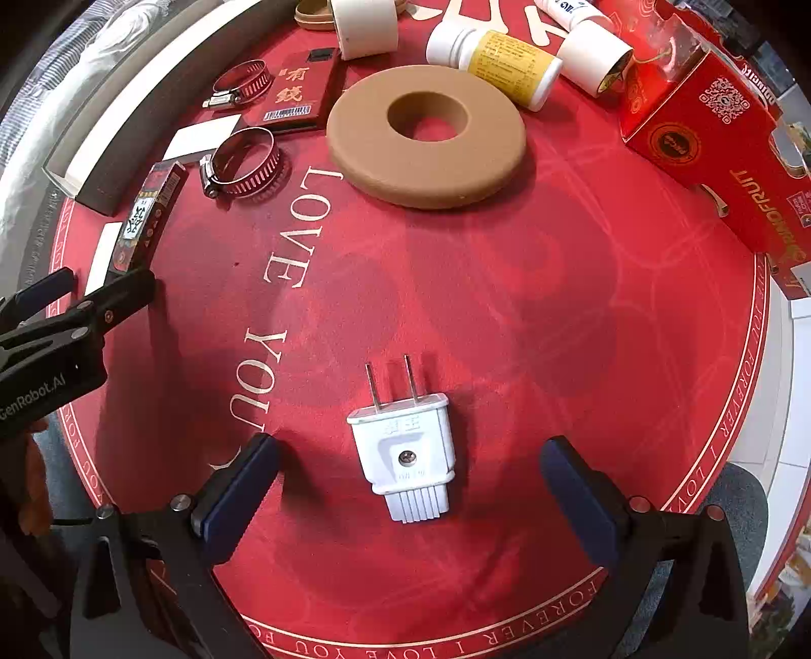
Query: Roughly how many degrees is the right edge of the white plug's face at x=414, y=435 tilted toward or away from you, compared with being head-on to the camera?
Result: Away by 8°
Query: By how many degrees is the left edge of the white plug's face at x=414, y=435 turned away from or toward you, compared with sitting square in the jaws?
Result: Toward by 6°
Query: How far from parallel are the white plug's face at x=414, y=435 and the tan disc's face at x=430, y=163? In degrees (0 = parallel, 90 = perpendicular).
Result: 5°
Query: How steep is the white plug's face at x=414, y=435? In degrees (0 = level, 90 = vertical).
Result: 5°
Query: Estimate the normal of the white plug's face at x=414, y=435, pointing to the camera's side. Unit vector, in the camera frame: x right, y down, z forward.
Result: [0.10, -0.09, -0.99]
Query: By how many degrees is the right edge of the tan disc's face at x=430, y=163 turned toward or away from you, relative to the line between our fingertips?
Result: Away by 2°
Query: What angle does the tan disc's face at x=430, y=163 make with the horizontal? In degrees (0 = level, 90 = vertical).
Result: 2°
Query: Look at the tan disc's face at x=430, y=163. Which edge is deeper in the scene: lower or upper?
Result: Upper
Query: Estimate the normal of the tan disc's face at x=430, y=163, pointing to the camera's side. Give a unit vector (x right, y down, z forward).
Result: [0.02, -0.10, -0.99]
